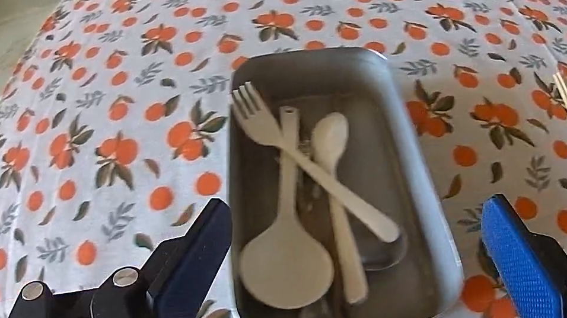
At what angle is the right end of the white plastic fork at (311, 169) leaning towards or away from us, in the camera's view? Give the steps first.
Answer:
Ends: right (398, 237); left (227, 97)
Axis, left to right (right, down, forward): [0.72, 0.61, -0.32]
Result: towards us by 16°
